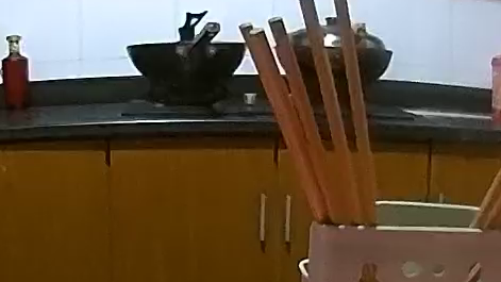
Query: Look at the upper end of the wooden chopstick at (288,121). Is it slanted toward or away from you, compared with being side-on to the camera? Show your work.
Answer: Ends: upper (249,23); lower (324,221)
Axis, lower to upper (right, down, forward): x=-0.35, y=-0.86, z=-0.38
Result: Toward.
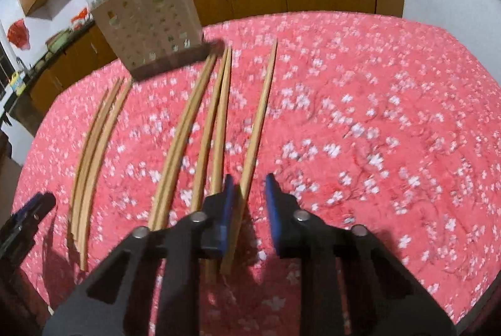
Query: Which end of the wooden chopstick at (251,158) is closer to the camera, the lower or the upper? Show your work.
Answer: Ends: upper (276,40); lower (224,274)
Axis, lower to upper (right, down, forward): x=0.19, y=-0.89, z=0.41
Result: Lower.
